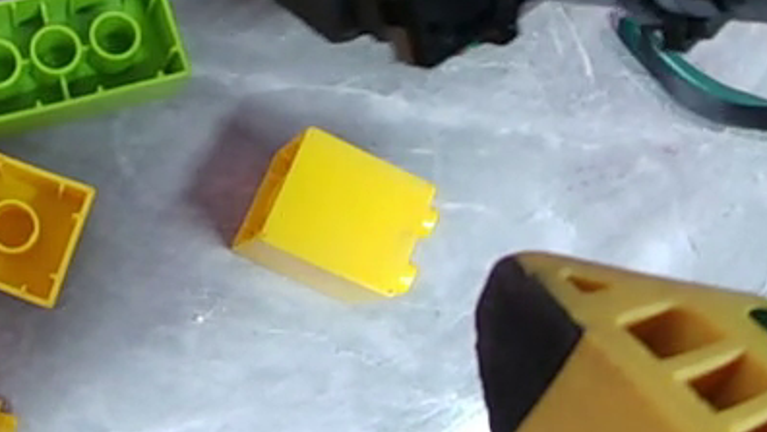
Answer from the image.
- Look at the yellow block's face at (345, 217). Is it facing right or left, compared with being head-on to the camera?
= Right.
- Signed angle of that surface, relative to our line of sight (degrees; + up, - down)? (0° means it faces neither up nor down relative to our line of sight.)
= 6
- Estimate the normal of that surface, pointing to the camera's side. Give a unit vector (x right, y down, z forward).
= (0.39, -0.10, -0.92)
